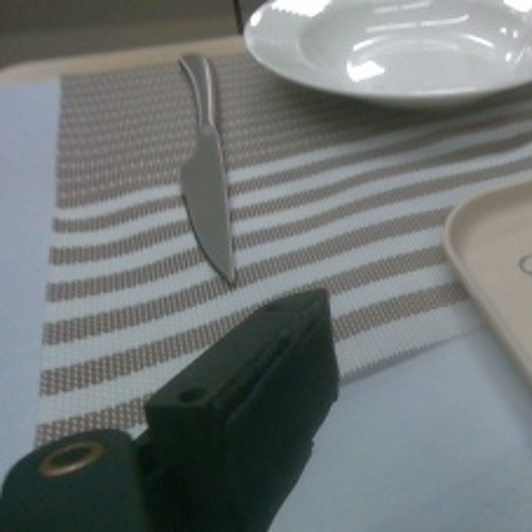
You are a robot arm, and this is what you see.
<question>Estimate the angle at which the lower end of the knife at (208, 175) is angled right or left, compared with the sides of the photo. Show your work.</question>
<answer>Ends: lower (213, 286); upper (202, 56)
Result: 3° right</answer>
